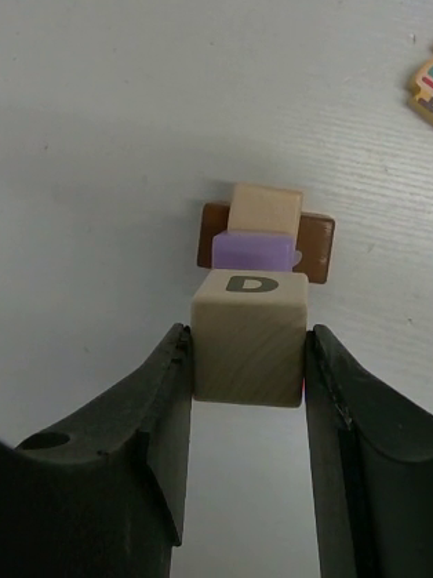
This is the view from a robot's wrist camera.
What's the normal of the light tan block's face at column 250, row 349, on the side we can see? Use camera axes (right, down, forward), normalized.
[-0.12, 0.27, -0.96]
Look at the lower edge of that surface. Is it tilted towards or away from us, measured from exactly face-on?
Away
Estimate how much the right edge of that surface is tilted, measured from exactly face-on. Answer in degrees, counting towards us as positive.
3
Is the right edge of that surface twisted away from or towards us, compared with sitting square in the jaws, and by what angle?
3° towards
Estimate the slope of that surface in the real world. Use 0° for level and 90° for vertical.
5°
